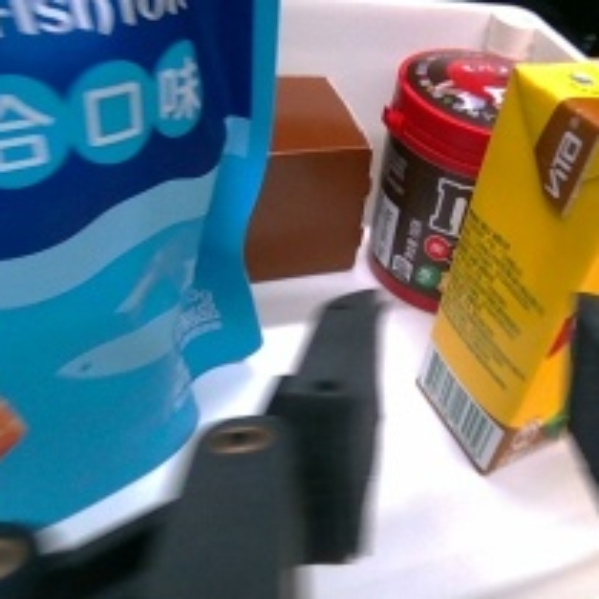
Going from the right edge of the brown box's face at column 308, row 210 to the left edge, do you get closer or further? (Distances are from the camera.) Closer.
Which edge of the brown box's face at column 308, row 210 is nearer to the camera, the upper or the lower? Upper.
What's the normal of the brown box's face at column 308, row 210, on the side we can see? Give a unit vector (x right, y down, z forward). x=0.30, y=0.67, z=-0.68
